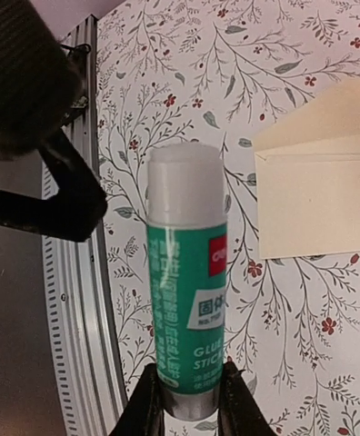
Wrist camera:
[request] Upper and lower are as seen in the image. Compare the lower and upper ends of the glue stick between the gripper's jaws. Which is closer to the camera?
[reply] Upper
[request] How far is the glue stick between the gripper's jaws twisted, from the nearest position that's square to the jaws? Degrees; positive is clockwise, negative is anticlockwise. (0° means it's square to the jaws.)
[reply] 2
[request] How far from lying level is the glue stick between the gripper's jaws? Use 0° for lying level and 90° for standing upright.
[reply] 23°
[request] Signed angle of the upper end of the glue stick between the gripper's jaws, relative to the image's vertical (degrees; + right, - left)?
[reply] 1
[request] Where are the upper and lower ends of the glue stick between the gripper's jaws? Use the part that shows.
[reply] x=192, y=143 and x=187, y=421
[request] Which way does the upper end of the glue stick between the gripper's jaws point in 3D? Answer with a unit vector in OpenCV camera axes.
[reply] [0.01, -0.98, -0.22]
